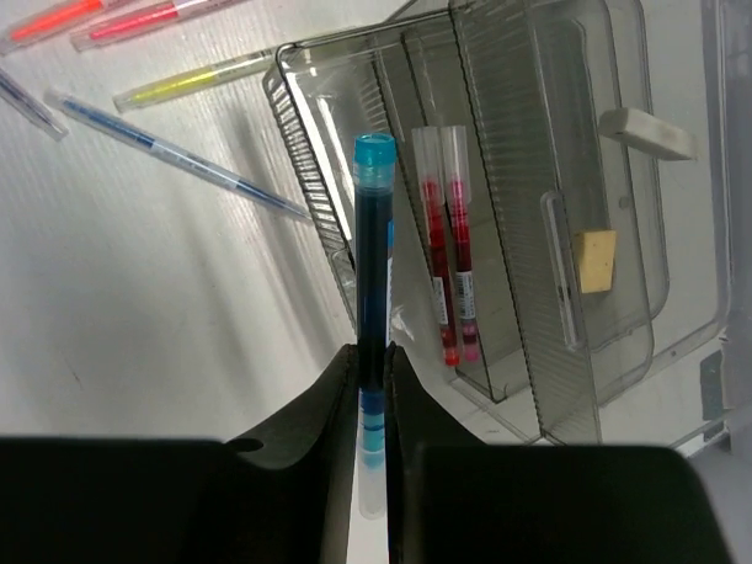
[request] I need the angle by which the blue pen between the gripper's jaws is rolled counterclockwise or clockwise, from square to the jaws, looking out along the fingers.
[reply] 2° CW
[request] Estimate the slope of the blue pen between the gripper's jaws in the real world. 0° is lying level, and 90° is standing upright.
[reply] 16°
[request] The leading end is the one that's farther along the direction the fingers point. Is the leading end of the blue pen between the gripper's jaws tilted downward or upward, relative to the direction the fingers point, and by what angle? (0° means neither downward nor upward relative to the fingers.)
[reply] 70° up
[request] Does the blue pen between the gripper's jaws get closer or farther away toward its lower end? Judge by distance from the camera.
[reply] farther away
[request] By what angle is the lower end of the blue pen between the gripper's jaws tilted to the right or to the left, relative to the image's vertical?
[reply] 1° left
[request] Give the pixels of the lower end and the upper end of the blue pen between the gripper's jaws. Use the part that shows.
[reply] [371, 468] and [375, 134]
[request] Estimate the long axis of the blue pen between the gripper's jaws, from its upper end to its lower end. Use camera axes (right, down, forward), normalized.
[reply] [-0.02, 0.88, 0.48]
